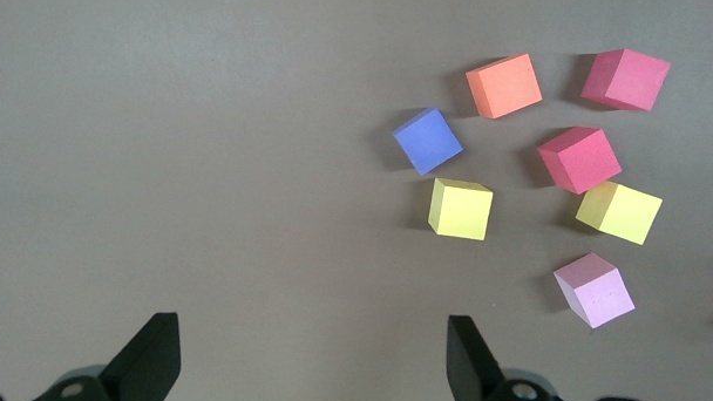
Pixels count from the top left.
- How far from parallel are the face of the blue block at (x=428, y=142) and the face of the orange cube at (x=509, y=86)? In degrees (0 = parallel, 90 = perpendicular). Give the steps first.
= Normal (right, down, forward): x=0.02, y=0.22, z=-0.97
Other normal: x=0.05, y=0.23, z=-0.97
Result: 2 deg
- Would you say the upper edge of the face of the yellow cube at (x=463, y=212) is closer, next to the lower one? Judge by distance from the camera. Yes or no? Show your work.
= Normal (right, down, forward): x=0.04, y=0.21, z=-0.98
Result: yes
